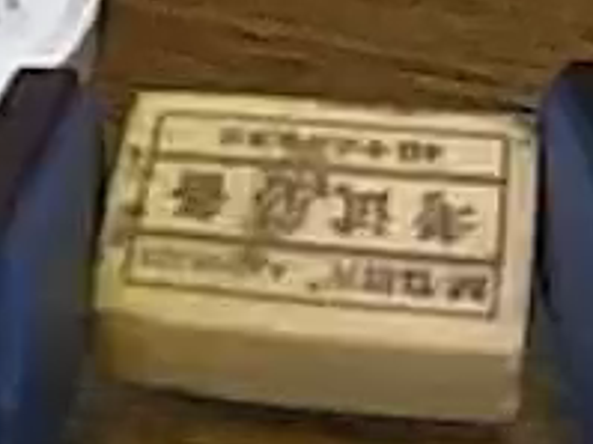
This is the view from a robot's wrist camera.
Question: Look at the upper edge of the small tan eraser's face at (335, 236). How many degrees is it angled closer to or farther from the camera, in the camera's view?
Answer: 43 degrees farther

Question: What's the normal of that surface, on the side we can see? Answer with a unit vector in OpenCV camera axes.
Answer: x=0.03, y=-0.68, z=-0.73

